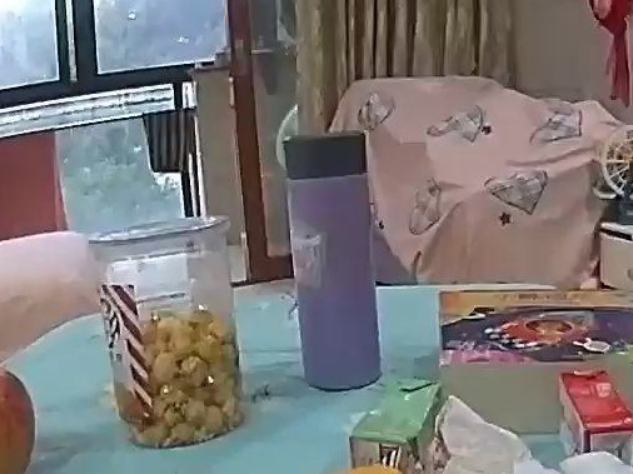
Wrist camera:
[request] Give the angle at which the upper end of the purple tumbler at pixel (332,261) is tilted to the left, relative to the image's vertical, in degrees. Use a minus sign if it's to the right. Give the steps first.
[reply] Ends: upper (321,133); lower (343,389)
Result: 5
